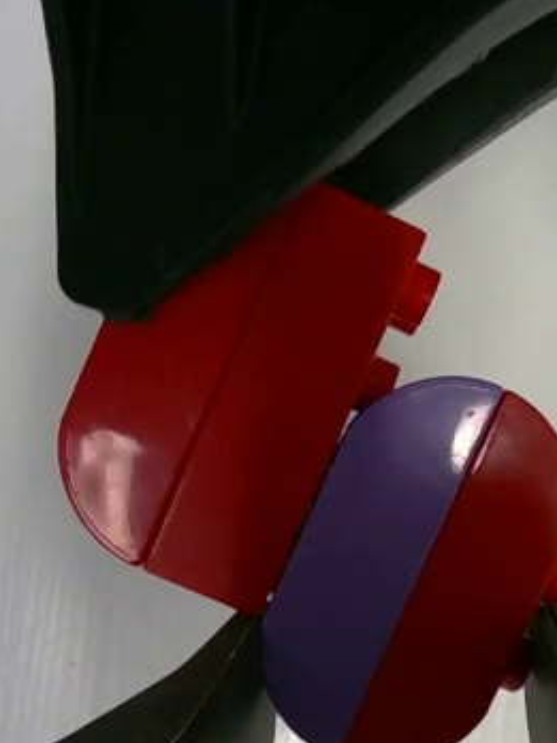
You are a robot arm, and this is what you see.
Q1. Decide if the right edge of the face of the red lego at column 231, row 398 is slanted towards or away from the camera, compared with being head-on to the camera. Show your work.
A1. Normal (right, down, forward): x=-0.09, y=-0.06, z=-0.99
Result: towards the camera

